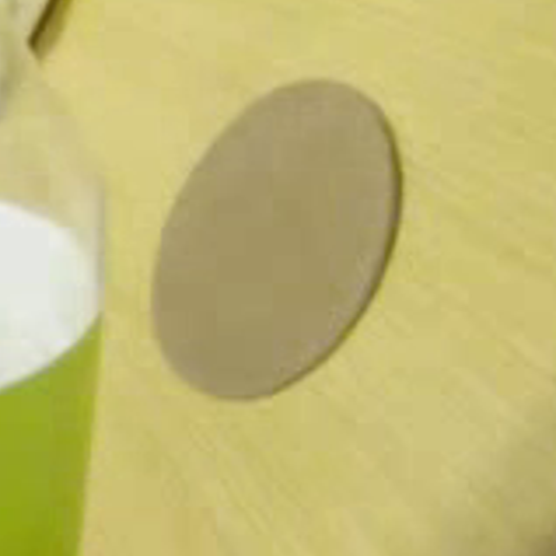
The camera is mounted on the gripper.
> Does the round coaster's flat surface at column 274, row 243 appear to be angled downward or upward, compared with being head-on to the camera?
up
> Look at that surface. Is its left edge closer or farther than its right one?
farther
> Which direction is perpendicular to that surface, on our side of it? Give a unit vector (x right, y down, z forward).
[-0.75, -0.33, -0.57]
